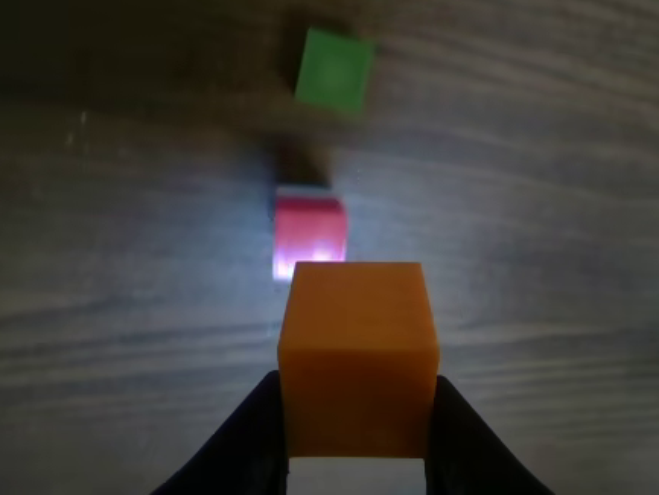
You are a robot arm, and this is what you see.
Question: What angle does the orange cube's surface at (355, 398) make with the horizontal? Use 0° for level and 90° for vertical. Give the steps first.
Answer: Normal (right, down, forward): [-0.06, 0.39, -0.92]
Up: [0.10, 0.32, -0.94]
Result: 10 degrees

